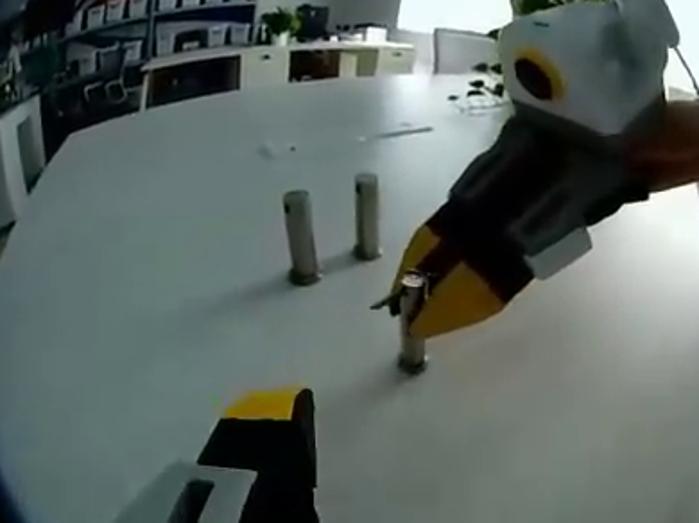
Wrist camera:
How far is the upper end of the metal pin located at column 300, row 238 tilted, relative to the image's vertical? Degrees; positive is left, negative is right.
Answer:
7
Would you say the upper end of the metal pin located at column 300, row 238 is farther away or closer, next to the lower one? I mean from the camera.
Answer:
Closer.
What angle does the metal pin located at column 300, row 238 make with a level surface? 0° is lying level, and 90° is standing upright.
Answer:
89°.
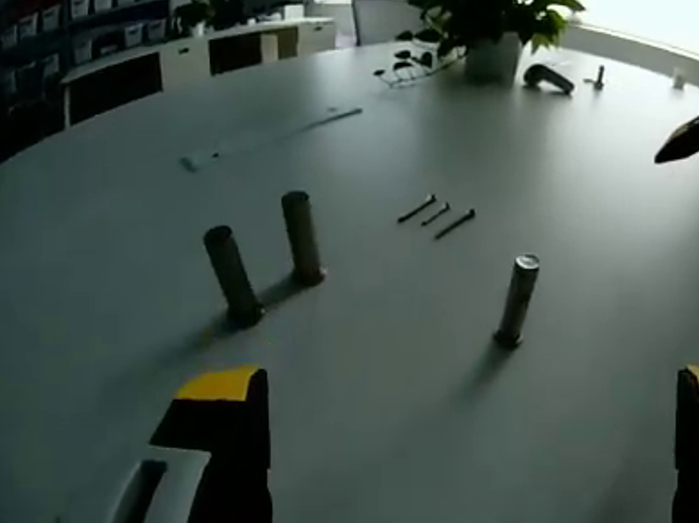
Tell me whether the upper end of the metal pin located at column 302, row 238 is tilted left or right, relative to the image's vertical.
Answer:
Left.
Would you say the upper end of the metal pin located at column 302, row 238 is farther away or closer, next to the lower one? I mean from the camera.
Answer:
Closer.
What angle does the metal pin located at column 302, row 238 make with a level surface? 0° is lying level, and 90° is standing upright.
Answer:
89°.
